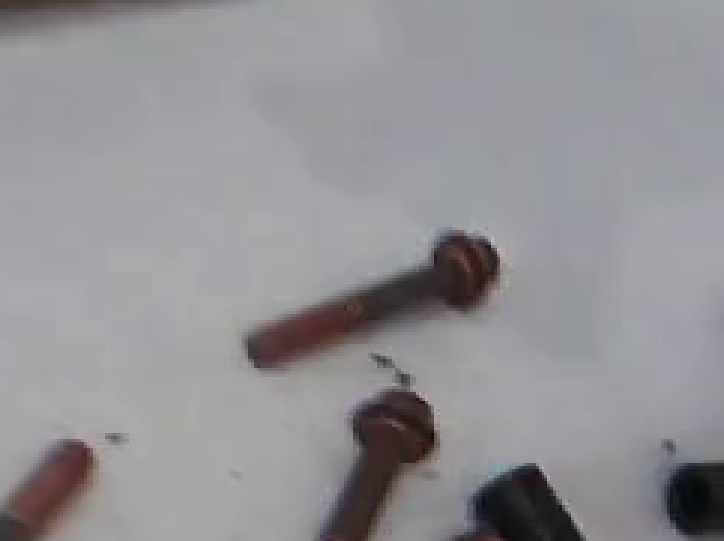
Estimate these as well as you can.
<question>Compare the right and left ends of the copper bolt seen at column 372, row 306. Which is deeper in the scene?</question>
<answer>the right end</answer>
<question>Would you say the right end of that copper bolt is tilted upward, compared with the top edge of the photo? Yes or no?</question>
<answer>yes</answer>
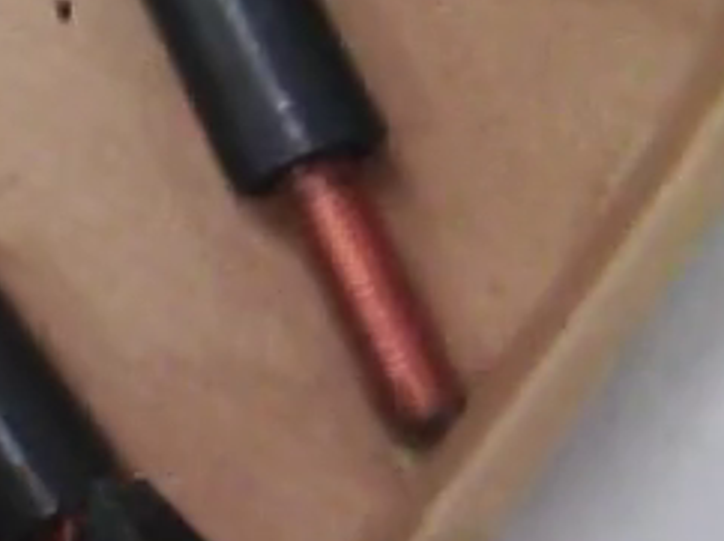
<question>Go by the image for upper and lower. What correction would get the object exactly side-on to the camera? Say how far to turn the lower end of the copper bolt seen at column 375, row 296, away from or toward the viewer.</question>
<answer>turn it 3 degrees toward the viewer</answer>
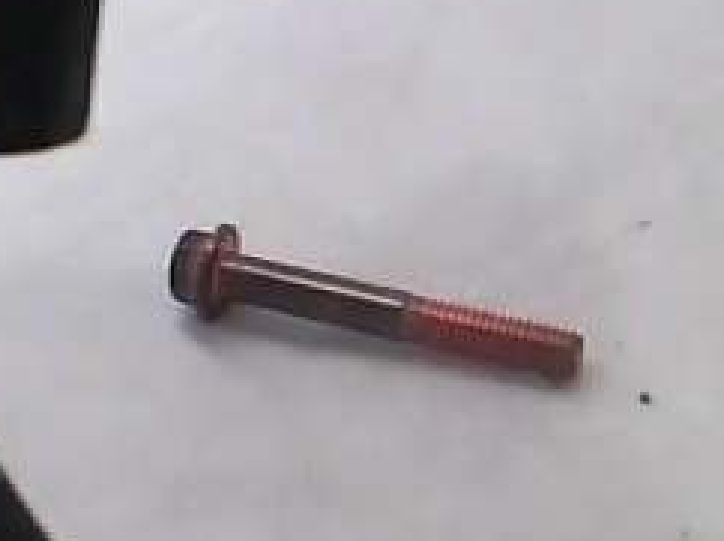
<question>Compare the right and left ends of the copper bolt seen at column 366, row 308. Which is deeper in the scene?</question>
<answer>the left end</answer>
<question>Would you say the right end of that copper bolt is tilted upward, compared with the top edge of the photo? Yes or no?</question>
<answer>no</answer>
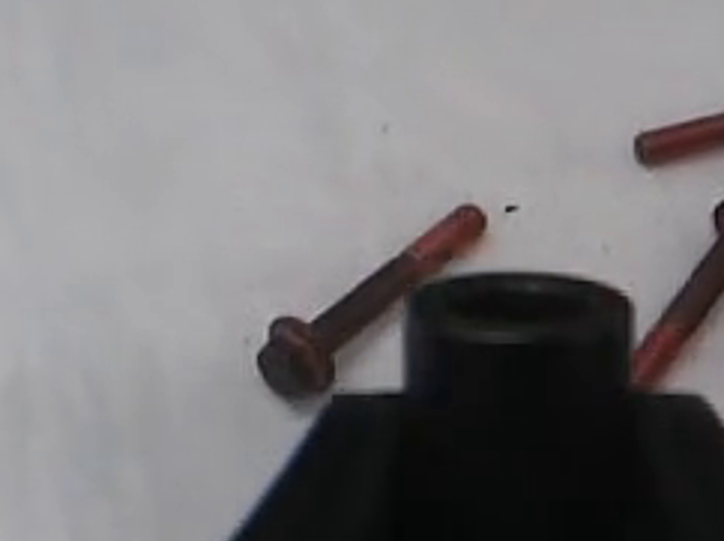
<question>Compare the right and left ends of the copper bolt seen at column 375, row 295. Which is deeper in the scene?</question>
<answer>the right end</answer>
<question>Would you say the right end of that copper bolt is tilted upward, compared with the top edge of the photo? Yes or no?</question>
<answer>yes</answer>
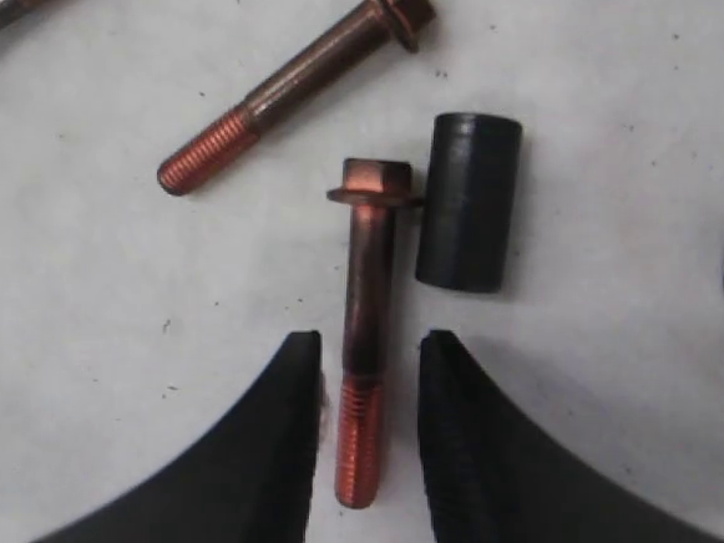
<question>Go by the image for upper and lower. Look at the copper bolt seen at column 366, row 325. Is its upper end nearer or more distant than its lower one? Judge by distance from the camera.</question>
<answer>nearer</answer>
